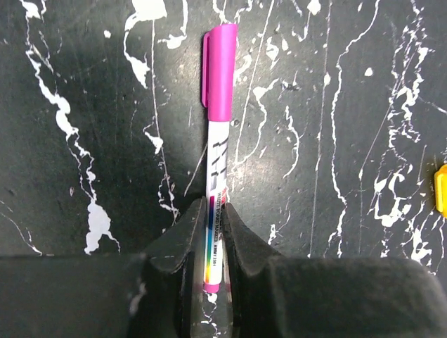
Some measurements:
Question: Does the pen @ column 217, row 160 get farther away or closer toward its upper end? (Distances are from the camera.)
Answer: Closer.

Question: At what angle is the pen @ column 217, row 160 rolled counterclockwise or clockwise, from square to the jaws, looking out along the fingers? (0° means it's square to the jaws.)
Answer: 2° clockwise.

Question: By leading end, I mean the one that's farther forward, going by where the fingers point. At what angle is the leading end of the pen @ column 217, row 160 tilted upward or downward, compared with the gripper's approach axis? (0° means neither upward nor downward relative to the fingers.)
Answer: 57° upward.

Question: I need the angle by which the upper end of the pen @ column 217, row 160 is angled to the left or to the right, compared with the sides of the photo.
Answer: 2° to the right.

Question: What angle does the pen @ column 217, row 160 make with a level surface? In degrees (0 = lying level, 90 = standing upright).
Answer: 1°.

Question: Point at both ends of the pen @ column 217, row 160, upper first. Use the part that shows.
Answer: column 221, row 23 and column 212, row 292

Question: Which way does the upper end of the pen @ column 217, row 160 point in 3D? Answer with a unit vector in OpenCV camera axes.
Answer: (0.04, -0.96, -0.28)

